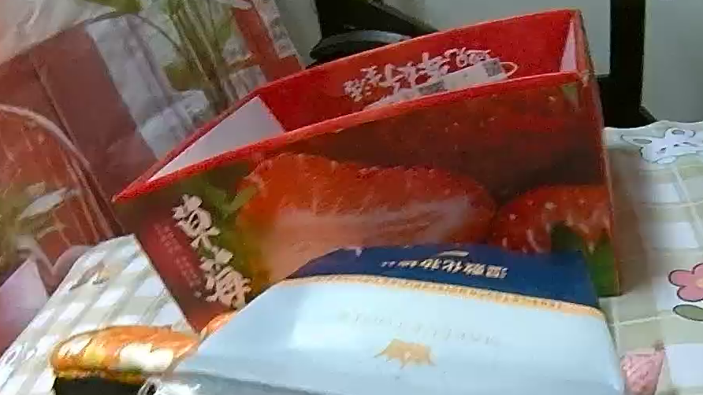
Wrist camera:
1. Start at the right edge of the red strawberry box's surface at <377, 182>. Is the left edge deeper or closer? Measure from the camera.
Deeper.
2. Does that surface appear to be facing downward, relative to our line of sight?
Yep.
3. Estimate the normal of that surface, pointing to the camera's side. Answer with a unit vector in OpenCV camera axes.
[-0.32, 0.46, -0.83]
